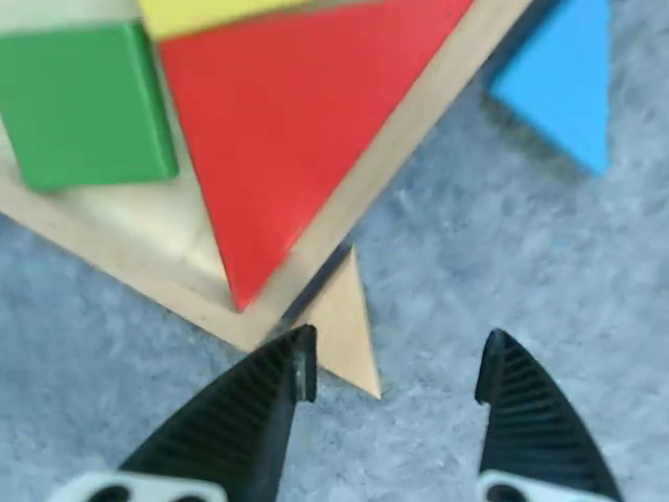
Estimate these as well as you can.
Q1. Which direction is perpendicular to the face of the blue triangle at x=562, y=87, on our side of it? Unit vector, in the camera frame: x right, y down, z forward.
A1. [-0.05, 0.37, -0.93]

